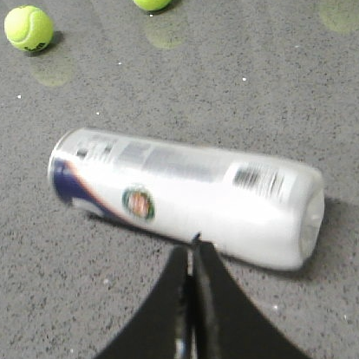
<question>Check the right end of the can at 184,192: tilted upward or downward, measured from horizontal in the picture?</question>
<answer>Down</answer>
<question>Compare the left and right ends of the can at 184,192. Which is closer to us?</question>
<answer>Right</answer>
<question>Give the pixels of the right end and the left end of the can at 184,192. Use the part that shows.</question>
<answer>320,226 and 50,158</answer>
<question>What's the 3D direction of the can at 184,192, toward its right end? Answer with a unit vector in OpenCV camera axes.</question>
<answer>x=0.86, y=0.20, z=-0.47</answer>
